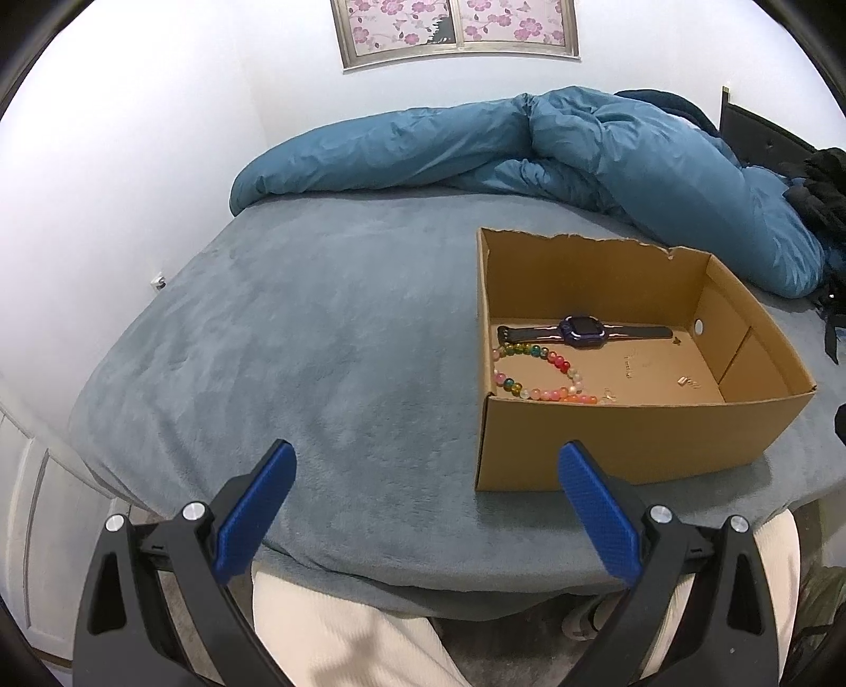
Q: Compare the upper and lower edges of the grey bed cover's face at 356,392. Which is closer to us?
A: the lower edge
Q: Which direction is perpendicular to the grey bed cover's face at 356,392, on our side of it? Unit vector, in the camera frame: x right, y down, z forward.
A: (-0.04, -0.73, -0.68)
